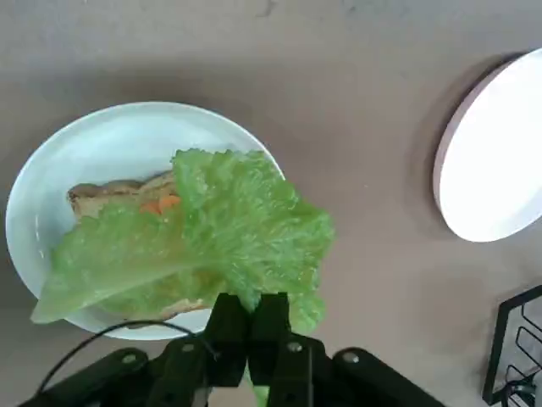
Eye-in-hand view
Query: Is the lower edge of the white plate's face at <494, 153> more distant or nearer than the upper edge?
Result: more distant
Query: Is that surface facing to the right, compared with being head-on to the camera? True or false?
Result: true
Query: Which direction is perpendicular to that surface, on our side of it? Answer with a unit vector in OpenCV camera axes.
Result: [0.31, 0.39, -0.87]
